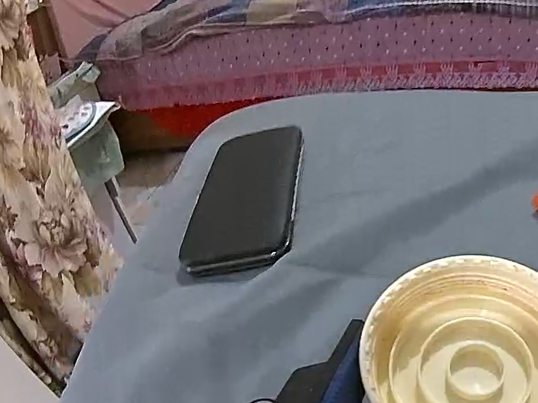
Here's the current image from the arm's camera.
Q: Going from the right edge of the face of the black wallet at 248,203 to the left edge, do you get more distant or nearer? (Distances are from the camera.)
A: More distant.
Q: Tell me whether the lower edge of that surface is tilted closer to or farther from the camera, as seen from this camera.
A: Closer.
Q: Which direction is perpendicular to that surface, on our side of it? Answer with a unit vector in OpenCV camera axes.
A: [-0.30, -0.76, -0.57]
